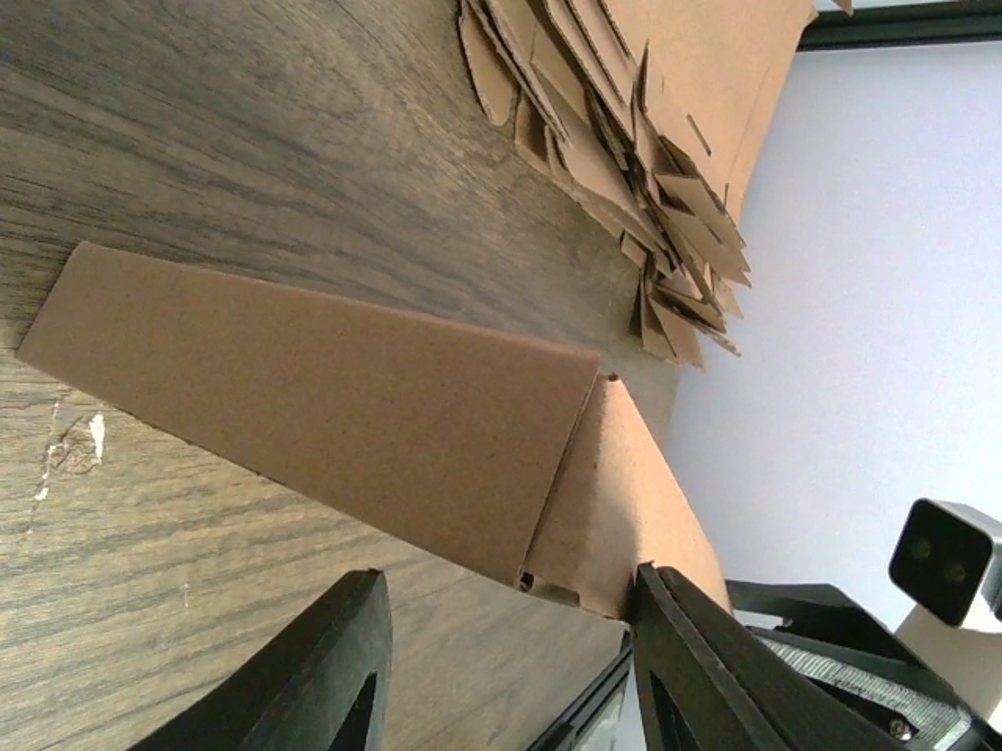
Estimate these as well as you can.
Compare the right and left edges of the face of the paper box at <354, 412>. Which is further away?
left
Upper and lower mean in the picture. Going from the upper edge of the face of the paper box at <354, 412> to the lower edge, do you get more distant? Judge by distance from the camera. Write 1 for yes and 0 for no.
0
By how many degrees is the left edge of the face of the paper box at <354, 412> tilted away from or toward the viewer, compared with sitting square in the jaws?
away by 21 degrees
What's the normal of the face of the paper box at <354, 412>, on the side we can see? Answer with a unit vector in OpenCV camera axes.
x=-0.38, y=-0.35, z=-0.86
